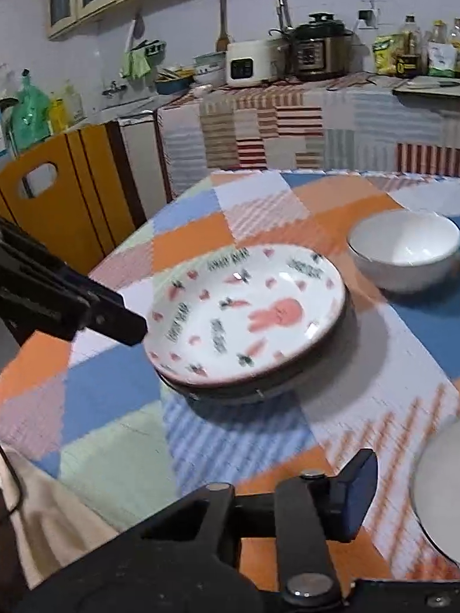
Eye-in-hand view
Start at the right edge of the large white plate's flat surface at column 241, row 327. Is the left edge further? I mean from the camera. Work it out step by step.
Normal (right, down, forward): x=-0.28, y=-0.77, z=-0.57
Result: Yep

